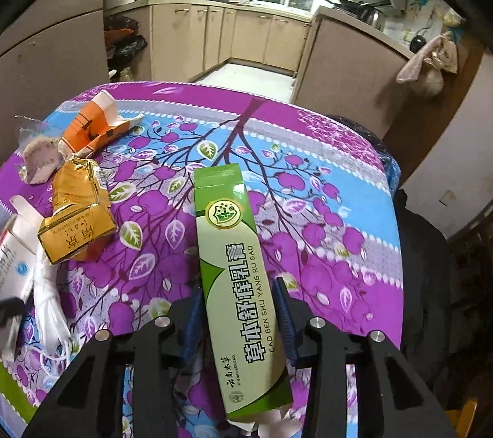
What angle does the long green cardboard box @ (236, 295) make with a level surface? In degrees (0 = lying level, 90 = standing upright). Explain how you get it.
Ends: upper (214, 166); lower (262, 420)
Axis, lower to upper (right, down, forward): x=-0.20, y=-0.79, z=0.58
Up: x=0.14, y=-0.53, z=-0.84
Result: 6 degrees
